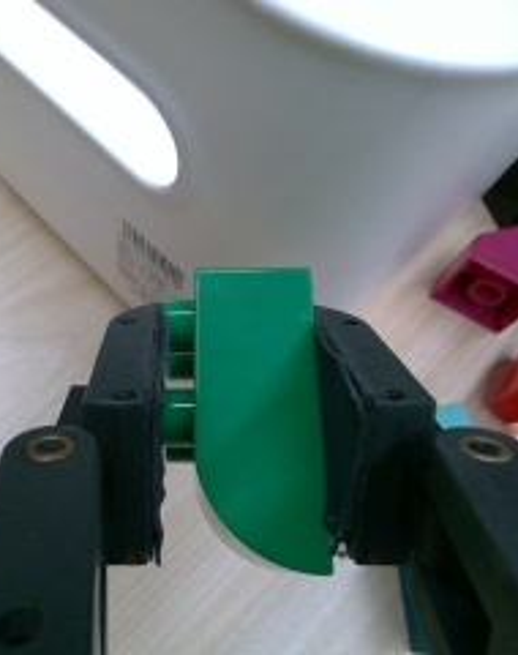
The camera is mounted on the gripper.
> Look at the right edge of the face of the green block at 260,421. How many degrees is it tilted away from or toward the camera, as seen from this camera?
3 degrees away
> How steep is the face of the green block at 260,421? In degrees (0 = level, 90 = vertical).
11 degrees
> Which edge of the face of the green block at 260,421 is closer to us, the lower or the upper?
lower
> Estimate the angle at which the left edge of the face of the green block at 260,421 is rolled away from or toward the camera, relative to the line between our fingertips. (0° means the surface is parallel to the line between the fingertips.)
4 degrees away
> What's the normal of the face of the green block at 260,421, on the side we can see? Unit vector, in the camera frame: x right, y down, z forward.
[0.05, -0.39, -0.92]
